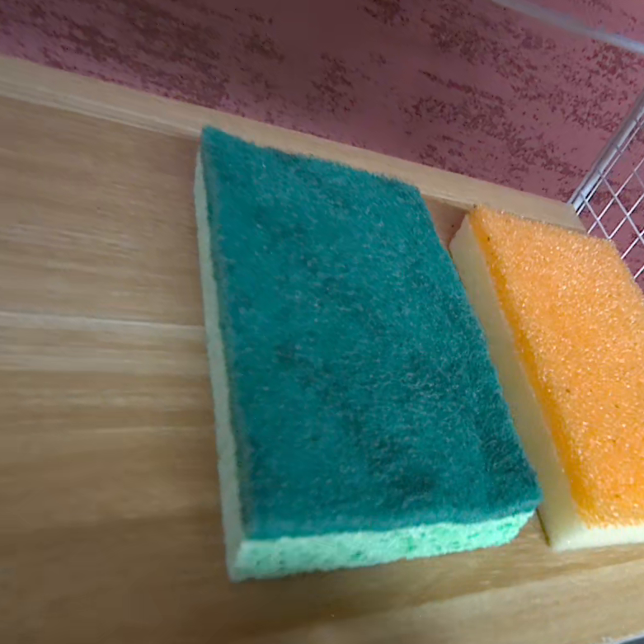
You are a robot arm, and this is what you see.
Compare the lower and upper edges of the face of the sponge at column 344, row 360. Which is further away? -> Upper.
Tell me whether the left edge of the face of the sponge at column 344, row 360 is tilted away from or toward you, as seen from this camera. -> Toward.
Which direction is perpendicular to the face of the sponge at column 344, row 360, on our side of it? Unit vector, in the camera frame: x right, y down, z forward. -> [0.27, -0.68, -0.69]
